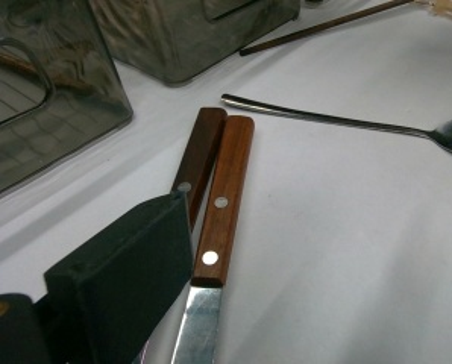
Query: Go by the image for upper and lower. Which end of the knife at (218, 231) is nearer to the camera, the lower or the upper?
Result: lower
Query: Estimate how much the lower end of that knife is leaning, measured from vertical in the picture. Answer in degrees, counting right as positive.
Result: -11
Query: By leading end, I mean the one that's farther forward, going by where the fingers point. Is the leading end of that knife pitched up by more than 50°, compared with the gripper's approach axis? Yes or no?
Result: no
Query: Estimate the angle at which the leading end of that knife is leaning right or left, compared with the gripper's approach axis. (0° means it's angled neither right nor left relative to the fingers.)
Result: 1° left
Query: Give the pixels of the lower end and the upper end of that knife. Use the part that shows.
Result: (192, 363) and (241, 116)
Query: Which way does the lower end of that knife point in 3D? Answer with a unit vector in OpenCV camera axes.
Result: x=-0.16, y=0.80, z=-0.58
